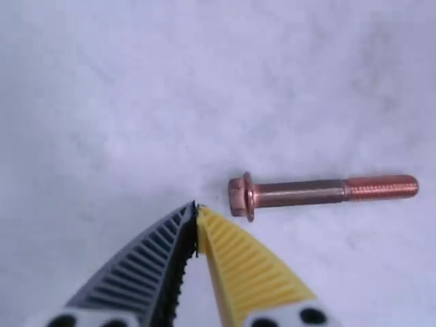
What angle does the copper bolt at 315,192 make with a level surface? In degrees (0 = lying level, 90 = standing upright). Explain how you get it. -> Ends: right 418,184; left 228,199
Axis, left to right (right, down, forward): (0.99, -0.09, -0.05)
Up: (-0.08, 0.34, -0.94)
Result: 3 degrees
